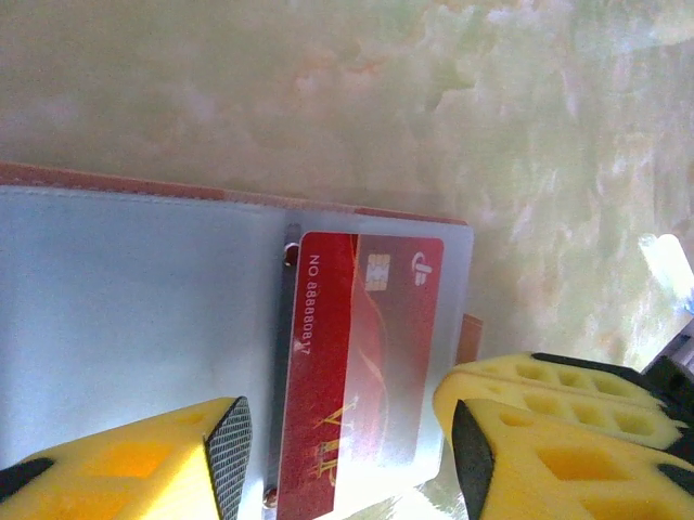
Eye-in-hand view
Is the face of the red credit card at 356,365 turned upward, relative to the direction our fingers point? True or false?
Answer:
true
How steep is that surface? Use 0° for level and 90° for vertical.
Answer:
2 degrees
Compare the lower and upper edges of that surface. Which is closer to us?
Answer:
the upper edge
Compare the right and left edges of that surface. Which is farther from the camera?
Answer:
the right edge
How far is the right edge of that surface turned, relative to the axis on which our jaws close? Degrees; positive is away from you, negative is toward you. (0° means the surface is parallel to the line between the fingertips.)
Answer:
39
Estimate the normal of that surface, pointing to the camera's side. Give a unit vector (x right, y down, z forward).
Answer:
x=0.61, y=0.17, z=-0.77
